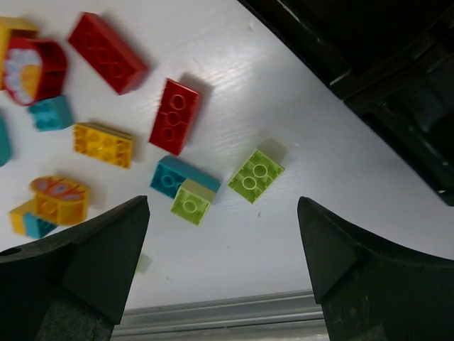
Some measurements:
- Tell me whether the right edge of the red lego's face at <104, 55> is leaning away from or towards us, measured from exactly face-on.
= Towards.
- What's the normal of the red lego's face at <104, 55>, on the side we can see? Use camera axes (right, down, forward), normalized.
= (-0.25, 0.39, -0.88)
